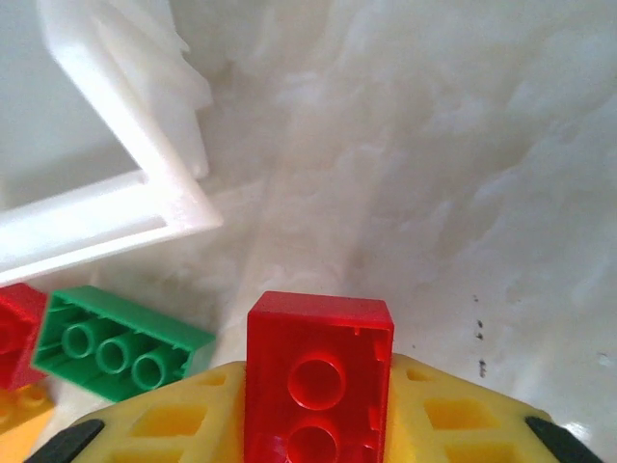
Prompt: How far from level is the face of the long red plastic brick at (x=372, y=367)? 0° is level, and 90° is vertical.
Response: 8 degrees

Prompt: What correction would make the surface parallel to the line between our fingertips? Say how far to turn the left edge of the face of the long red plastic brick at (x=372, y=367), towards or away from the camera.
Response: turn it 4 degrees towards the camera

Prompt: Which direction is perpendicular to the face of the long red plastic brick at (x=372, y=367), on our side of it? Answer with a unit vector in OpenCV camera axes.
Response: [-0.06, 0.01, -1.00]

